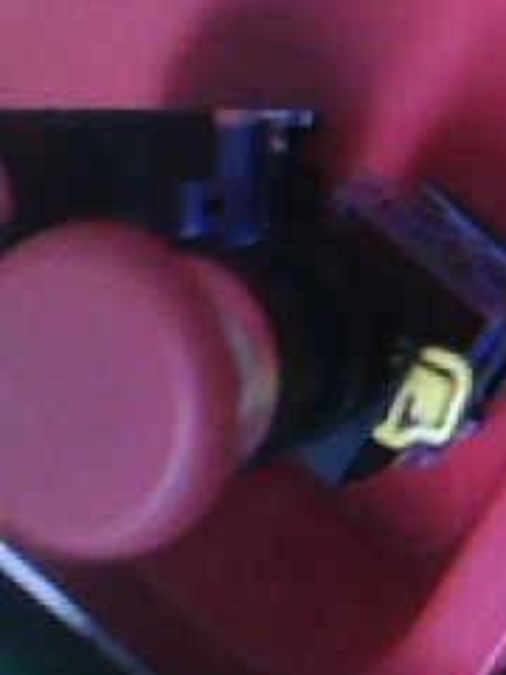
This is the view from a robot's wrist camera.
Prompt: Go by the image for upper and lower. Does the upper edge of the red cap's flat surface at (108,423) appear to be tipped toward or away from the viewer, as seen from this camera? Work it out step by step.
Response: Normal (right, down, forward): [-0.59, 0.16, -0.79]
Result: Toward the viewer

